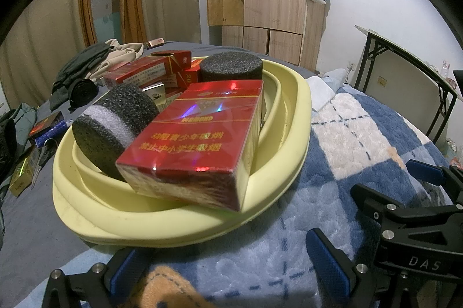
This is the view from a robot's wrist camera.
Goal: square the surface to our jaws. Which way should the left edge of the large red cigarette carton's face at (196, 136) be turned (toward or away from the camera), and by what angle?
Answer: turn it toward the camera by 6°
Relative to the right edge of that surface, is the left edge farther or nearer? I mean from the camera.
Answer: farther
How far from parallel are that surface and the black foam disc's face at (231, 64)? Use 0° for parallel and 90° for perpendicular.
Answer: 12°
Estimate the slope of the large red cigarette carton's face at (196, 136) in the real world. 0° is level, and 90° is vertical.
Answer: 6°
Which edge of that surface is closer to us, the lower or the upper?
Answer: lower
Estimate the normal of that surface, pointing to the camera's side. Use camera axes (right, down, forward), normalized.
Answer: x=-0.09, y=-0.74, z=-0.67
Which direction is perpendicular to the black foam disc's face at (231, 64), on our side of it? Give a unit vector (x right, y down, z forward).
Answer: x=0.01, y=-0.60, z=-0.80
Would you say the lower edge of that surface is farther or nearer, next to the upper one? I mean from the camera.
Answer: nearer
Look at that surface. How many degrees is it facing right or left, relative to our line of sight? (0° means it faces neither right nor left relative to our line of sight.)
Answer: right by 1°
